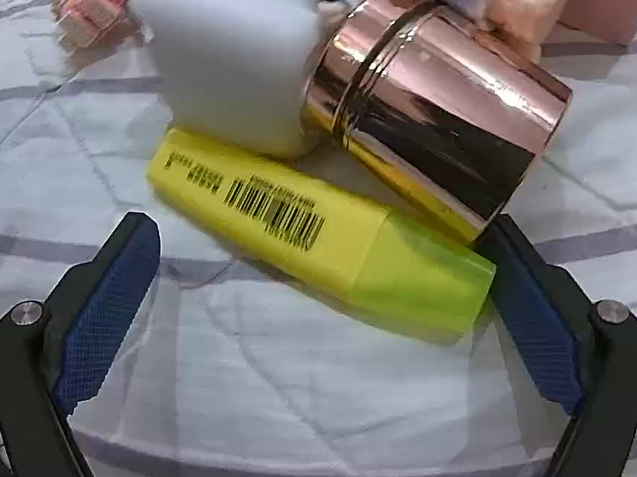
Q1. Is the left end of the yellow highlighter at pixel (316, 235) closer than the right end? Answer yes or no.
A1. No.

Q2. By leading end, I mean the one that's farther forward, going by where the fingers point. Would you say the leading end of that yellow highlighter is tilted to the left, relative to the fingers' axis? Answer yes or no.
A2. Yes.

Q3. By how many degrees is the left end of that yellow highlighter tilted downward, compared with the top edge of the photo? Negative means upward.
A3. -25

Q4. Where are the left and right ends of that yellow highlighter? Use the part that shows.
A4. (156, 152) and (482, 305)

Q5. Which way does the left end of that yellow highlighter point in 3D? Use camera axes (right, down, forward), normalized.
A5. (-0.85, -0.41, 0.33)

